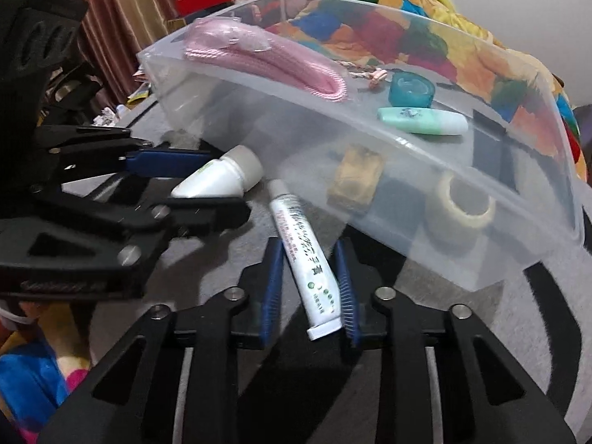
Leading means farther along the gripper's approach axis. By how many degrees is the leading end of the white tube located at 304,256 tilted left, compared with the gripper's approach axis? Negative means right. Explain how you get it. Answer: Ends: upper 276,178; lower 334,333
Axis, lower to upper (right, down, forward): x=-0.30, y=-0.80, z=0.53
Fingers: x=0.03, y=-0.40, z=0.92
Result: 22
